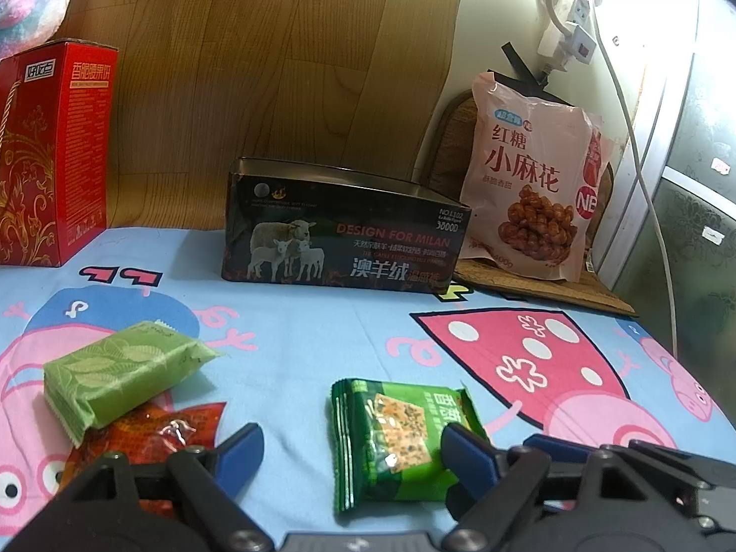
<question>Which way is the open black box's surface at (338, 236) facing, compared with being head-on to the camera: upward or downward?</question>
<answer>Down</answer>
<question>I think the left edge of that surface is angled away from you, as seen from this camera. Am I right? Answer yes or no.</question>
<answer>No</answer>
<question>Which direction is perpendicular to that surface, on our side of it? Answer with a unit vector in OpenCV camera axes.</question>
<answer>[0.29, 0.41, -0.86]</answer>
